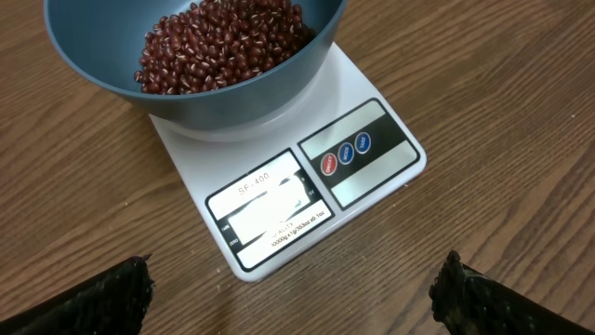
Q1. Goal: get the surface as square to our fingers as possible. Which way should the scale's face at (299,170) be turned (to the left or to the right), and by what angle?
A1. Turn it 1 degree right.

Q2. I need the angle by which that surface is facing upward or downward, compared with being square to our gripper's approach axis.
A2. 43 degrees up.

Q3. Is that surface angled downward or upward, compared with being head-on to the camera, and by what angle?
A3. 16 degrees up.

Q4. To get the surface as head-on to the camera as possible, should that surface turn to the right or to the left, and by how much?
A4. 0 degrees.

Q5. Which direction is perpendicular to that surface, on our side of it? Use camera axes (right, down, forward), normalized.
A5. [-0.01, -0.29, -0.96]

